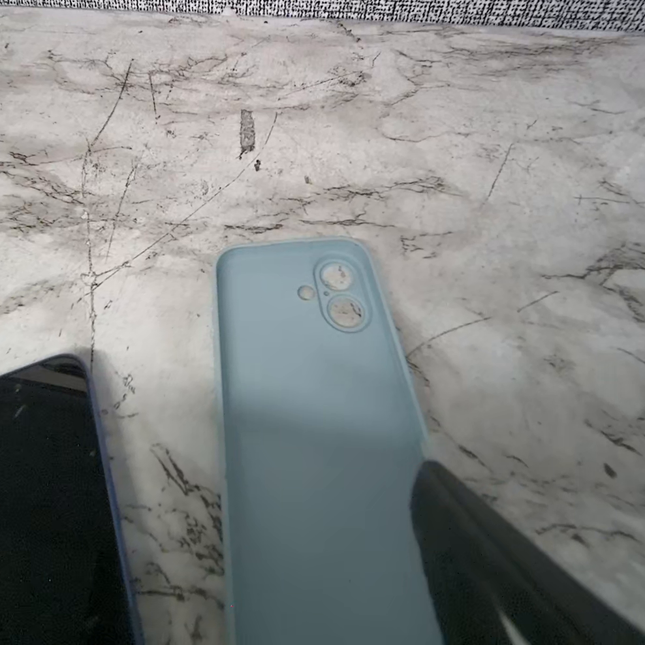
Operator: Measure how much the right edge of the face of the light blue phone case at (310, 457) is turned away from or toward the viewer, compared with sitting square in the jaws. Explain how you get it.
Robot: Normal (right, down, forward): [0.16, -0.50, -0.85]
Line between the fingertips: [0.96, -0.03, 0.27]
Result: 4 degrees toward.
